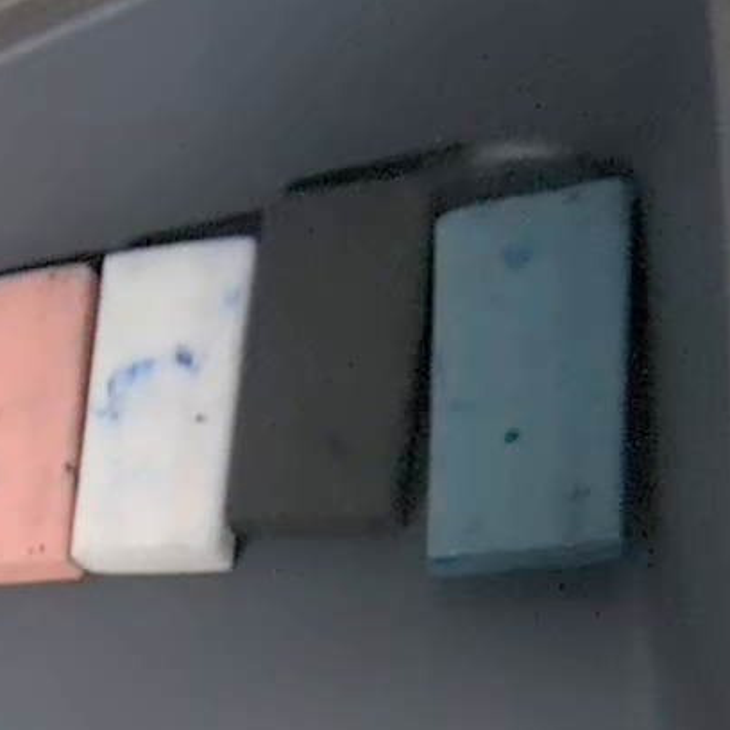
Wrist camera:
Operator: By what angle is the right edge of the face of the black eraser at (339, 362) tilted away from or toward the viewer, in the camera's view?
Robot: 14° toward the viewer.
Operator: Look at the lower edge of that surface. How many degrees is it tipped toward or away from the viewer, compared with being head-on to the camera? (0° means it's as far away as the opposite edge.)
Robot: 25° toward the viewer.
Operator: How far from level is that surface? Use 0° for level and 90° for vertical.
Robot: 3°.
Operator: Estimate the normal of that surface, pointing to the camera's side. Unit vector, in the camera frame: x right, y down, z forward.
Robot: [-0.20, -0.42, -0.89]
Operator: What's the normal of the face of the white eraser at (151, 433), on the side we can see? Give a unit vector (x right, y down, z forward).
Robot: [-0.21, -0.39, -0.90]
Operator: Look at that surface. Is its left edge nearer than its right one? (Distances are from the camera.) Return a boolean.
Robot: False
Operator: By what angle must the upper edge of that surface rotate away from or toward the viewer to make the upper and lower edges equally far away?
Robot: Turn it 22° toward the viewer.
